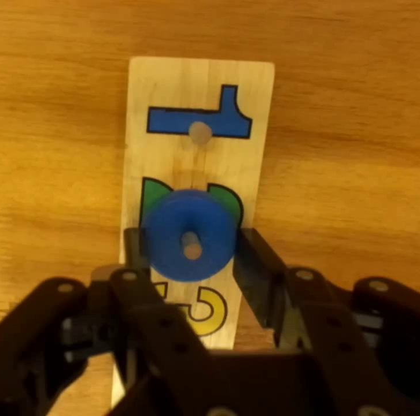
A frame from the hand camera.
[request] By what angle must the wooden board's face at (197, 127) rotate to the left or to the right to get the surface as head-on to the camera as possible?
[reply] turn it 8° left
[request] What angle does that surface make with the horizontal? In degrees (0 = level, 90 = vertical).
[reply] 2°
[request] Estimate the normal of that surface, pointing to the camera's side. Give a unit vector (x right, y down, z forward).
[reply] (0.16, 0.27, -0.95)
